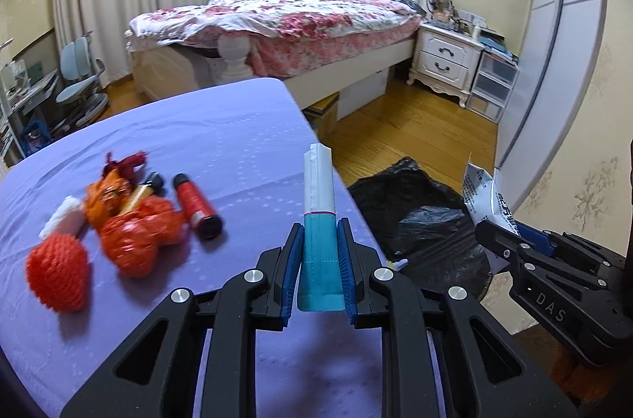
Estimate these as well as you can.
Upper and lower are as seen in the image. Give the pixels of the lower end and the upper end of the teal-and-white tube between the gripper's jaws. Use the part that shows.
column 321, row 311 and column 316, row 143
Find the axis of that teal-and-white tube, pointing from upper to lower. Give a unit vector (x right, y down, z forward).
x=0.02, y=0.89, z=-0.45
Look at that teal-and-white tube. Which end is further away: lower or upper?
Upper.
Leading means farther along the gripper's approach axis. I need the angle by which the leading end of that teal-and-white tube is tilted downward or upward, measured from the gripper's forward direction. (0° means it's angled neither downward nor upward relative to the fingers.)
Up by 38°.
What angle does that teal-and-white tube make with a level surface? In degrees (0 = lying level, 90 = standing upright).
10°.
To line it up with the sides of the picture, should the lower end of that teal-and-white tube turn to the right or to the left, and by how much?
Turn it left by 1°.
